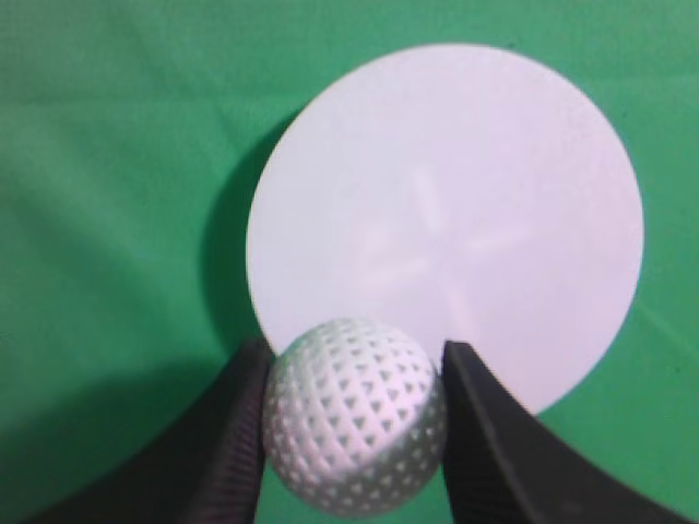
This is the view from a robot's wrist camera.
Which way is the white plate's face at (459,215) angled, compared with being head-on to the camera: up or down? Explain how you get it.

Normal (right, down, forward): x=-0.05, y=0.23, z=-0.97
Result: down

